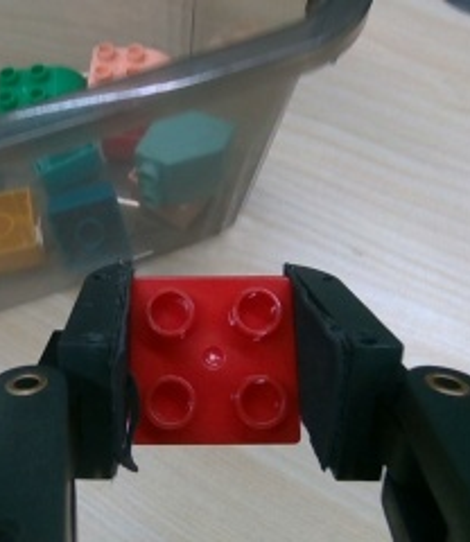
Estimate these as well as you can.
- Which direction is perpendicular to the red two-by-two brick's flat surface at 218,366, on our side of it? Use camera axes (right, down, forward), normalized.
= x=0.16, y=-0.22, z=-0.96
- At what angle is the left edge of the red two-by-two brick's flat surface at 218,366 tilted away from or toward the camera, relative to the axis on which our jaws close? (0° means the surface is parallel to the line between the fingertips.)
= Toward the camera by 1°
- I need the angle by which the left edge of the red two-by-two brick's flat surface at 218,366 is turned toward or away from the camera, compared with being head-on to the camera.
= Toward the camera by 7°
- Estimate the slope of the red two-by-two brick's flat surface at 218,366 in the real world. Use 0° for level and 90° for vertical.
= 12°
